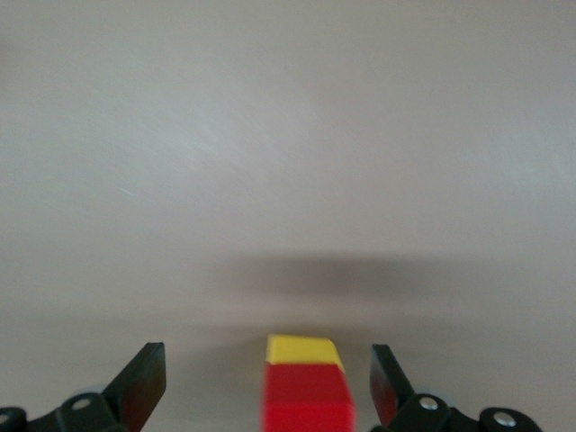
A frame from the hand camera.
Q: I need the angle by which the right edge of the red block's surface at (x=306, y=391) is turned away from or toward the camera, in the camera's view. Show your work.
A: Normal (right, down, forward): [0.01, -1.00, -0.08]
Result: away from the camera by 3 deg
